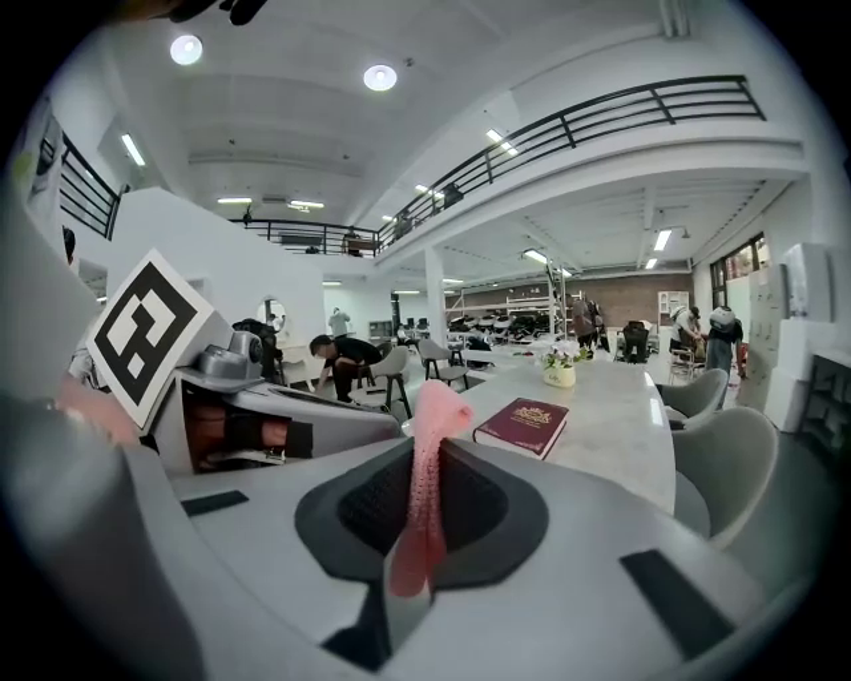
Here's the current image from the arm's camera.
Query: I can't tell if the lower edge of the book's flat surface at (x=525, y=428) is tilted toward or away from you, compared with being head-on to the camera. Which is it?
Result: toward
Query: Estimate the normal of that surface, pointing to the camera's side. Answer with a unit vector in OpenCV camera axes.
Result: [-0.08, -0.99, -0.13]
